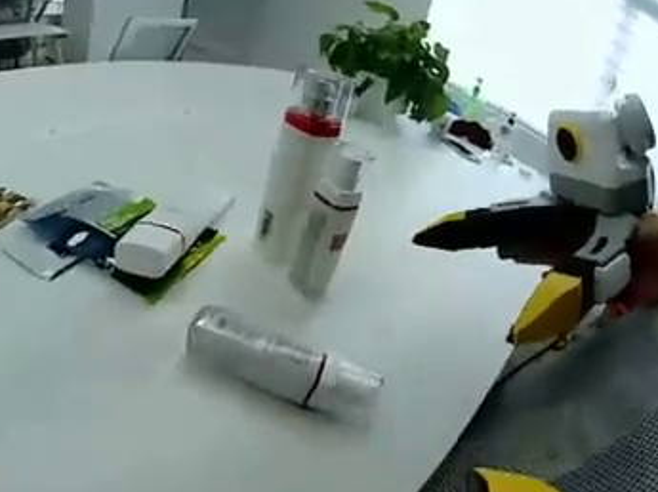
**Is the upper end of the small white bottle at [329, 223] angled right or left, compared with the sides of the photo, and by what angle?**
19 degrees right

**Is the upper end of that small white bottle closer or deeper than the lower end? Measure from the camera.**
Closer

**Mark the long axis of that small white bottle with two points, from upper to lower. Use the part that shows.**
[352, 153] and [303, 294]

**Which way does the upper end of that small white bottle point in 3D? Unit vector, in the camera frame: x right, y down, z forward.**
[0.32, -0.83, -0.45]

